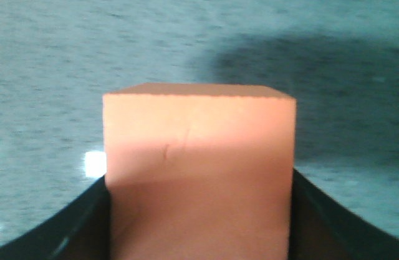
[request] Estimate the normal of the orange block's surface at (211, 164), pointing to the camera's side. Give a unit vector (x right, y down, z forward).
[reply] (-0.04, 0.17, -0.98)
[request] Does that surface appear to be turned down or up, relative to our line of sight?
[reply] down
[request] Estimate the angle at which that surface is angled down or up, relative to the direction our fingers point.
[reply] up by 16 degrees
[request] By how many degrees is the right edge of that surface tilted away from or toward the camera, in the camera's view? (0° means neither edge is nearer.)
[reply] 0 degrees
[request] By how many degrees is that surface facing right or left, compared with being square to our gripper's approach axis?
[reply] left by 2 degrees
